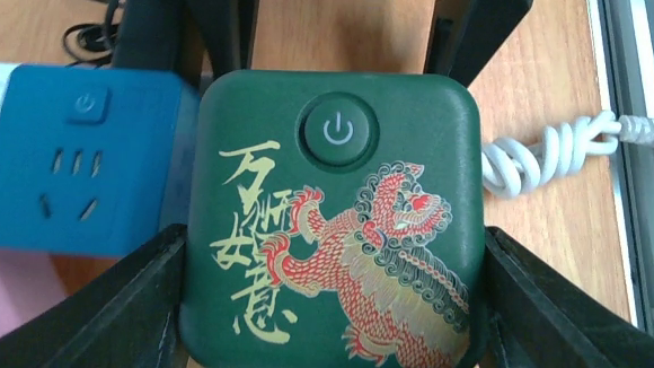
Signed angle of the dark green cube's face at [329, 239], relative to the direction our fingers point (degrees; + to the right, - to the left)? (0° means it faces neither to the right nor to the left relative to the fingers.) -1
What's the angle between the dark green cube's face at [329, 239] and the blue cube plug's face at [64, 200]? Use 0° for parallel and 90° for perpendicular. 4°.
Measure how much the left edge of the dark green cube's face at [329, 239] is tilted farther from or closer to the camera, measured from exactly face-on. 2° farther.
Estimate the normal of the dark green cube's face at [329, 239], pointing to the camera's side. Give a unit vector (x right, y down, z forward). x=-0.03, y=-0.02, z=-1.00
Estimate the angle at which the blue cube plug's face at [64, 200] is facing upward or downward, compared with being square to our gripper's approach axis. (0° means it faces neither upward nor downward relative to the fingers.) 42° up.
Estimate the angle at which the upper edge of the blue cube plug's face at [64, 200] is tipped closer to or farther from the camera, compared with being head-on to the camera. 5° farther.
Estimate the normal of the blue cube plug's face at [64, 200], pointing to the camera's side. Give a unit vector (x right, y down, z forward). x=-0.01, y=-0.08, z=-1.00
